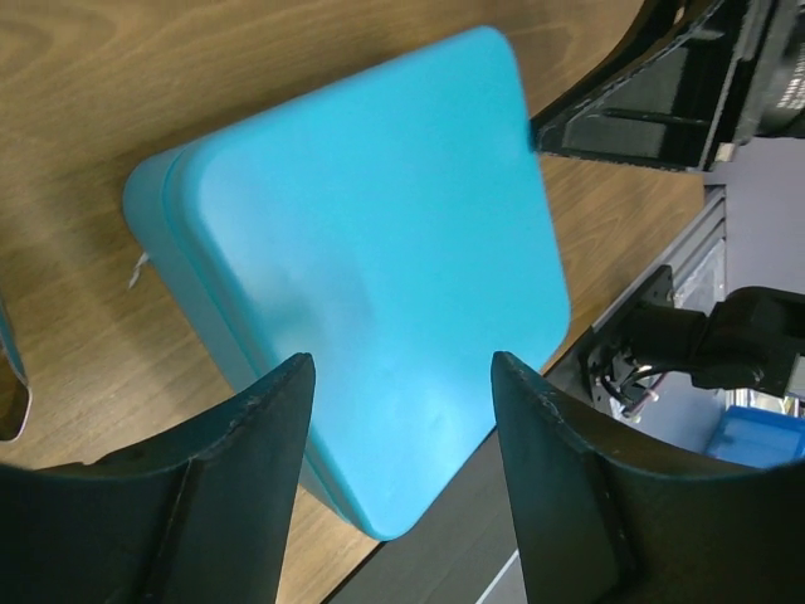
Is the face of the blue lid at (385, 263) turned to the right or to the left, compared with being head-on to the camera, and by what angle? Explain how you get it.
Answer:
Normal (right, down, forward): [0.66, 0.09, -0.75]
Result: 39 degrees to the right
